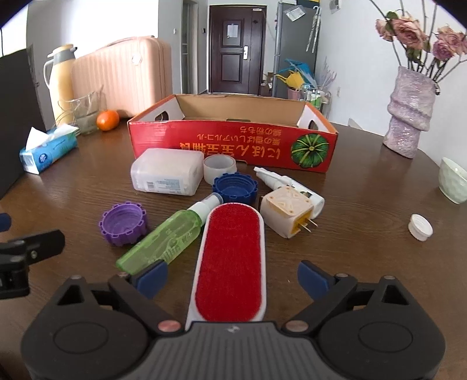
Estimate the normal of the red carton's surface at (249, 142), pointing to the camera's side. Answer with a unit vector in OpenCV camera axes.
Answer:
(-0.09, 0.61, -0.79)
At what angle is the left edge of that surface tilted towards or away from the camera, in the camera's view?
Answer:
2 degrees away from the camera
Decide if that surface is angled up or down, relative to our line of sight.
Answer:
down
